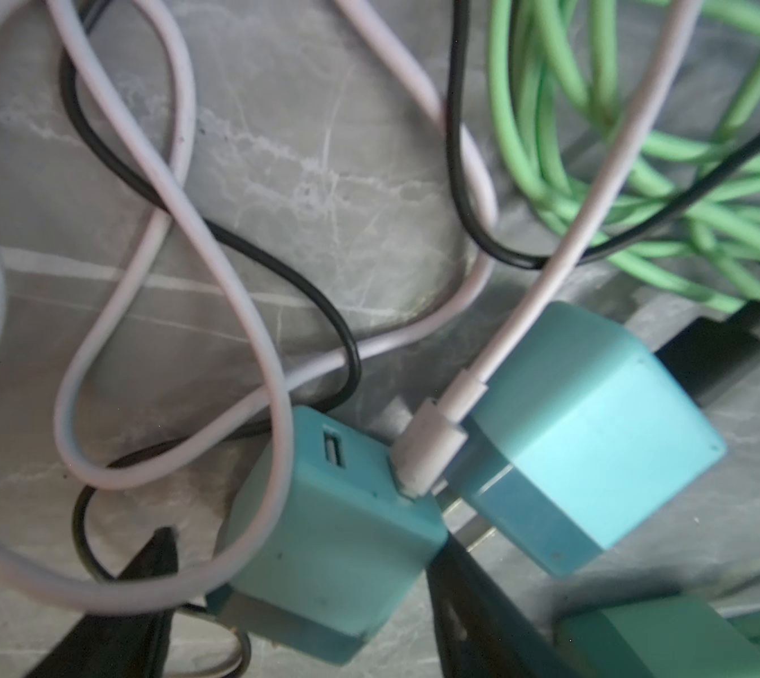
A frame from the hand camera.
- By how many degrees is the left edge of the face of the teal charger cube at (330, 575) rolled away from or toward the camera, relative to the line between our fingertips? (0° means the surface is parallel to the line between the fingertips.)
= toward by 2 deg
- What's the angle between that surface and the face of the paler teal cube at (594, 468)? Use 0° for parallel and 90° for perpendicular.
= 3 deg
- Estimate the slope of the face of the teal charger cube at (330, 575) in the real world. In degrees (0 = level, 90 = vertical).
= 3 deg
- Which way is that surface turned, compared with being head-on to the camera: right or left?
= right
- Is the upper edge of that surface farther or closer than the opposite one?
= closer
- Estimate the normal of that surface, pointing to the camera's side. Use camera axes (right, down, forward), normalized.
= (0.24, 0.28, -0.93)
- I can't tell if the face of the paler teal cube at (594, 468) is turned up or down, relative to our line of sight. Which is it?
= down
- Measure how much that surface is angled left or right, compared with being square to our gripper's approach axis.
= right by 1 deg
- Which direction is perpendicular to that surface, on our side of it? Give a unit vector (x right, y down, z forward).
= (0.21, 0.32, -0.92)
